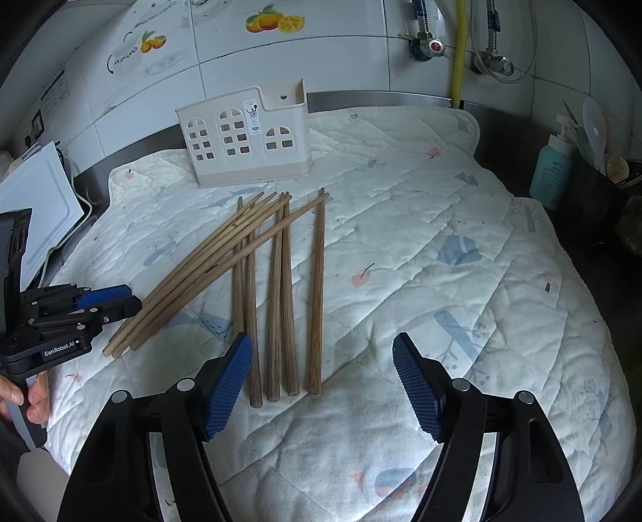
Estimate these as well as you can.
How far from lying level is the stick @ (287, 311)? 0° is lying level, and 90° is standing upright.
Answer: 1°
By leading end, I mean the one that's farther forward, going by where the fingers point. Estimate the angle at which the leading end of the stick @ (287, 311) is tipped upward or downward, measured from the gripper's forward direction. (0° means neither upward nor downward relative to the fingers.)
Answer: up by 31°
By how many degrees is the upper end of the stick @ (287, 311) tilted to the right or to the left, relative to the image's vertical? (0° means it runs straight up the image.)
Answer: left by 2°
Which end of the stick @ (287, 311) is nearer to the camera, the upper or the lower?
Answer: lower
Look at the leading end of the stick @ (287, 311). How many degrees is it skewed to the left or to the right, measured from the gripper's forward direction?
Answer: left by 7°
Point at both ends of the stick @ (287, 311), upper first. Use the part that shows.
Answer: (286, 225) and (292, 395)
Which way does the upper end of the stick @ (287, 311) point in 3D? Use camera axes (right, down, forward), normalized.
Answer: [-0.11, -0.68, 0.73]
